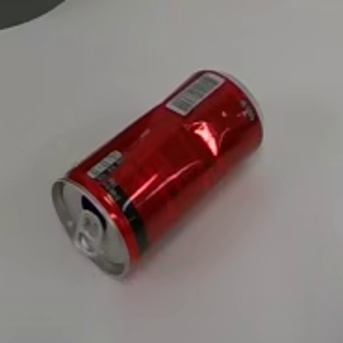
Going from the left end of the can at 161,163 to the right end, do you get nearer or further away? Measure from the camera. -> further away
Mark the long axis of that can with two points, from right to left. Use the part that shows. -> 241,85 and 75,245
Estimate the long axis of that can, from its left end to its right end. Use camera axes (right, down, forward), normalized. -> [0.65, -0.62, 0.43]
